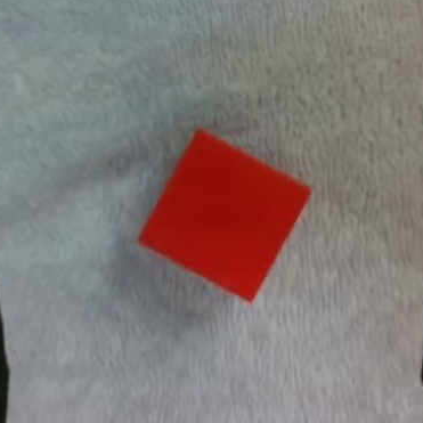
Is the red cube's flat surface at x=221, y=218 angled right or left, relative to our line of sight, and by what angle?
0 degrees
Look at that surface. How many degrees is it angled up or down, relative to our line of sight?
1 degree down
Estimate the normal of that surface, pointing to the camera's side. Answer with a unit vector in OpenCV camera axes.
x=-0.02, y=0.01, z=-1.00
